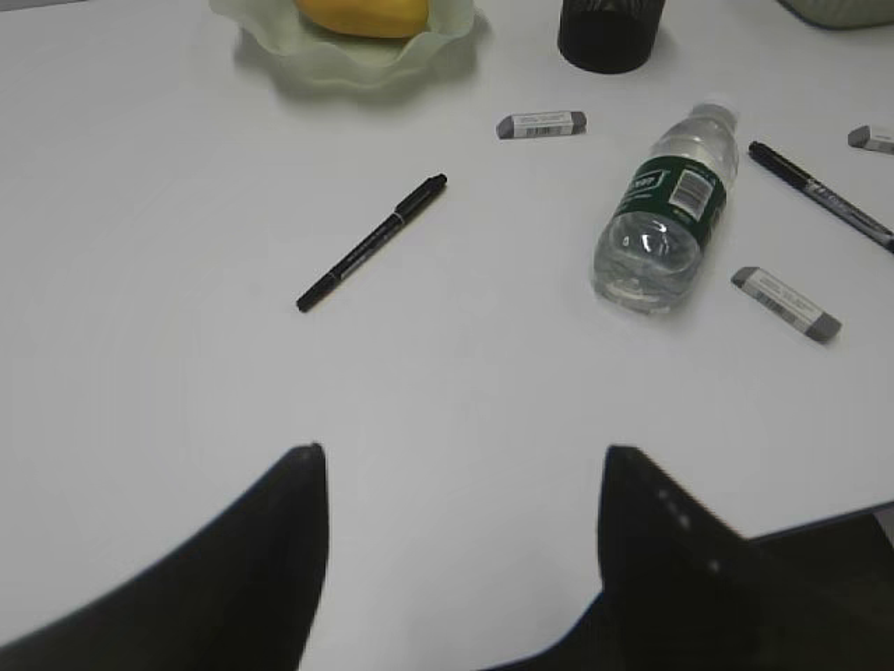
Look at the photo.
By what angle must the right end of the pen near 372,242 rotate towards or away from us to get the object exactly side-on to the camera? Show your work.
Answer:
Ends: right 444,176; left 299,309
Axis, left to right (right, down, forward): x=0.62, y=-0.67, z=0.41
Result: turn it towards us by 26°
